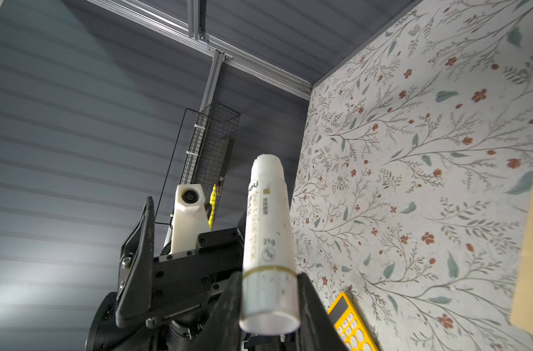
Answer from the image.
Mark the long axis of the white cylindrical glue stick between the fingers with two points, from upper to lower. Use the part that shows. 266,154 and 271,335
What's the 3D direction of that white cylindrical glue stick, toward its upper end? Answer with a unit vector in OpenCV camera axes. [-0.02, -0.64, 0.77]
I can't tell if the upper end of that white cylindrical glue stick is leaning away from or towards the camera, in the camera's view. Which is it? away
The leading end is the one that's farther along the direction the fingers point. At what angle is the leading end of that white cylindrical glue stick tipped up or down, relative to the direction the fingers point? 12 deg up
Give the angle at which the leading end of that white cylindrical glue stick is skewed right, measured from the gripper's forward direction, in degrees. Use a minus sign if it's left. -1
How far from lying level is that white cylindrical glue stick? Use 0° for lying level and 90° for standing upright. 4 deg
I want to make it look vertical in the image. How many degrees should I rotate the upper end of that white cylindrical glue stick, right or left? turn it 2 deg right
